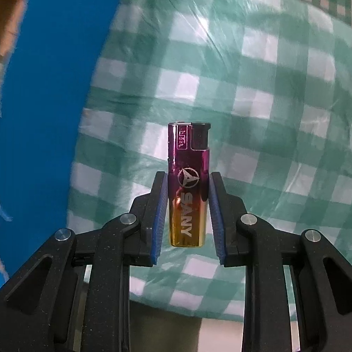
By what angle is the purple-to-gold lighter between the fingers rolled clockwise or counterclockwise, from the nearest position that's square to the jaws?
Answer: 2° clockwise.
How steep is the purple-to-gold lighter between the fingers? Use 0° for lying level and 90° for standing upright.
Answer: 5°.
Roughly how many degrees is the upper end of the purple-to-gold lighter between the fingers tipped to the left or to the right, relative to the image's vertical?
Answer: 2° to the right.
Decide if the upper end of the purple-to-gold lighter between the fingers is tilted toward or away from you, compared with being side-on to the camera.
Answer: Toward me.
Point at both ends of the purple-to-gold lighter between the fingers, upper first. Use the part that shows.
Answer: [190, 122] and [185, 246]
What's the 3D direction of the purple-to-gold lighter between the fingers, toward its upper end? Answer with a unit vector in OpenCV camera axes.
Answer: (0.02, -0.94, -0.33)
